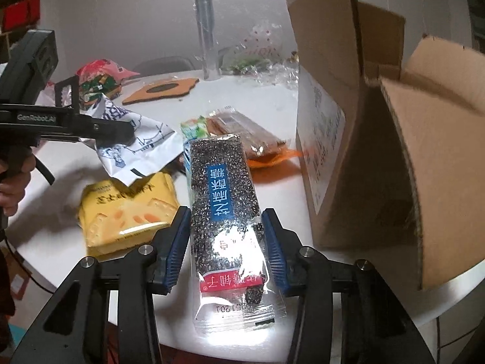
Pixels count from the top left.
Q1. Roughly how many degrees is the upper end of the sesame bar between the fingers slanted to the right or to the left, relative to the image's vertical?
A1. 6 deg left.

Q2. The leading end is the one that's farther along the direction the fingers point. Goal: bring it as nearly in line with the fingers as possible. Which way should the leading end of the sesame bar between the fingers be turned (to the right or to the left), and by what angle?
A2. Turn it 5 deg right.

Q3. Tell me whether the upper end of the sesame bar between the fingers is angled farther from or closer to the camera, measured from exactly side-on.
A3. Farther.

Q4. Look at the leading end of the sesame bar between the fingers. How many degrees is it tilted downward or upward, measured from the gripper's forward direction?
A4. 30 deg up.

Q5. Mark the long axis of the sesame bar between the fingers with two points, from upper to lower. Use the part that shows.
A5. (x=217, y=136) and (x=234, y=306)

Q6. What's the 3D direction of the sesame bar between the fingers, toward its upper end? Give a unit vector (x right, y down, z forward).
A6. (-0.14, -0.77, 0.63)

